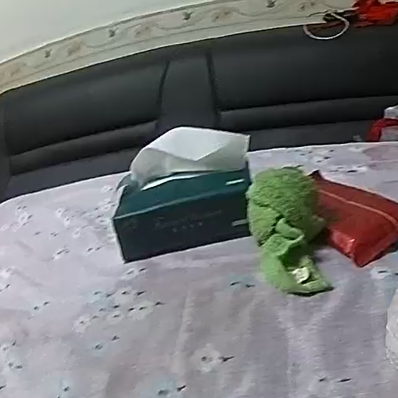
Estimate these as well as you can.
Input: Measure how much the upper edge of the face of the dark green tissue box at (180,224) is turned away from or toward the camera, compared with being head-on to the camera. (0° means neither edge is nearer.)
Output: toward by 22 degrees
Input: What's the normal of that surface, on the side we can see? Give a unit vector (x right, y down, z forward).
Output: [-0.04, 0.33, -0.94]
